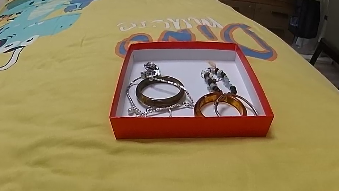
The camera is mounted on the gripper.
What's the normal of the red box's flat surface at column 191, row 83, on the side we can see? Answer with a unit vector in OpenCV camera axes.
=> (-0.01, -0.78, -0.63)
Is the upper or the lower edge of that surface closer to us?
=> The lower edge
